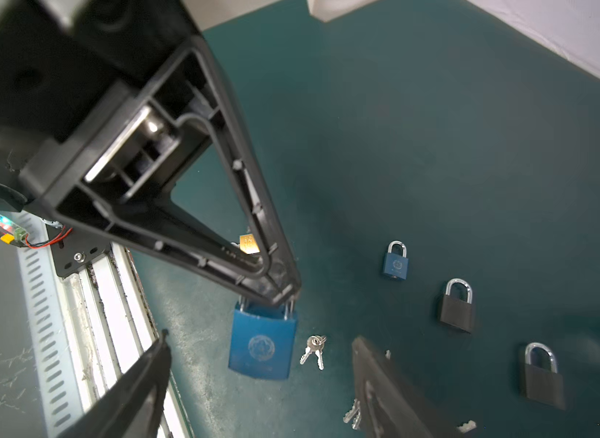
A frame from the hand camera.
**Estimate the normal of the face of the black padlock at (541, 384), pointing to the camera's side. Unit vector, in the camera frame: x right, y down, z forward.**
x=0.01, y=-0.40, z=-0.92

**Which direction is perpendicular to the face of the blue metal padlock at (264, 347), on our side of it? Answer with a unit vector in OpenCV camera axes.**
x=0.07, y=0.14, z=-0.99

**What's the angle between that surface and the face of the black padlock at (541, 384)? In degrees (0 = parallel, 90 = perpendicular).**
32 degrees

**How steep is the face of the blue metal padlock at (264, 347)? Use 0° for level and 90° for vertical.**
30 degrees

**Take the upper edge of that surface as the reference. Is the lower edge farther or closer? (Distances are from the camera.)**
farther

